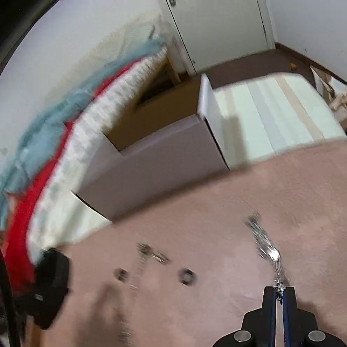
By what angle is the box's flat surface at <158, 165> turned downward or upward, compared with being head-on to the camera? down by 41°
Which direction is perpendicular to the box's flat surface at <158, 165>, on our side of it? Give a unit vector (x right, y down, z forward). [-0.05, 0.68, -0.73]
